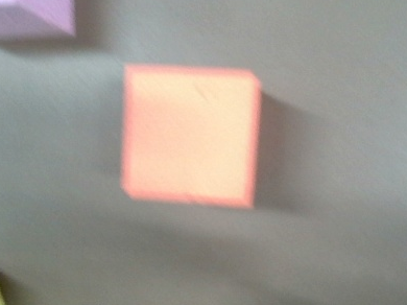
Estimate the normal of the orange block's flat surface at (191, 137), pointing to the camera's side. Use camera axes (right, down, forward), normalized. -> (-0.18, 0.02, -0.98)
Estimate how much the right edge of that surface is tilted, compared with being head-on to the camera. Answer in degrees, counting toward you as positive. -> 12
